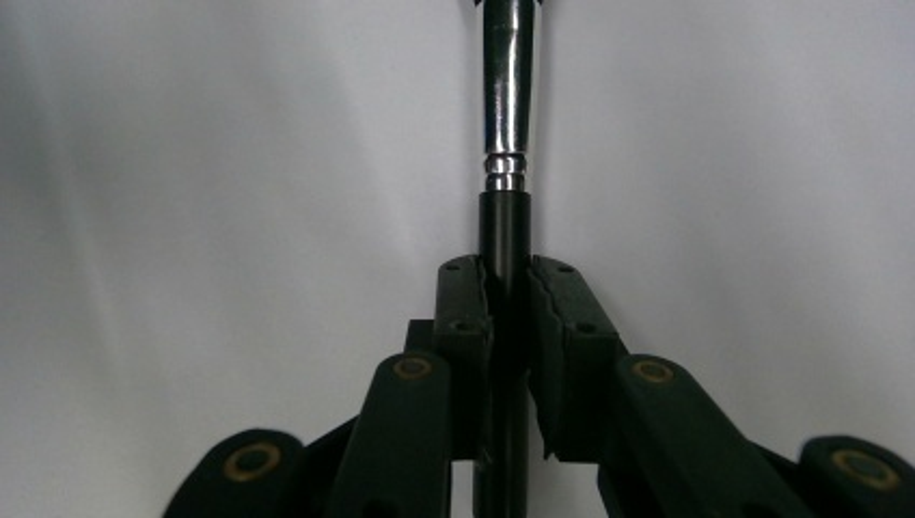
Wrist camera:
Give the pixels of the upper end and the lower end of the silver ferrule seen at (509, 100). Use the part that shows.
(513, 1) and (505, 189)
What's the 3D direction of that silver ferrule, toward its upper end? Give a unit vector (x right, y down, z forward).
(0.05, -1.00, 0.01)
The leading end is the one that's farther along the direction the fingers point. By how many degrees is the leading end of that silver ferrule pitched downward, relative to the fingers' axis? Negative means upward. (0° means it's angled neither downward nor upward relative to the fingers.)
-72
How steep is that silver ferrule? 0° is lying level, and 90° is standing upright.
5 degrees
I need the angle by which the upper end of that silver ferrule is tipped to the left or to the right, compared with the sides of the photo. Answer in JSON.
{"direction": "right", "degrees": 3}
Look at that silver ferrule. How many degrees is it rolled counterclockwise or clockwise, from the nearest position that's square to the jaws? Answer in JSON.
{"direction": "CW", "degrees": 2}
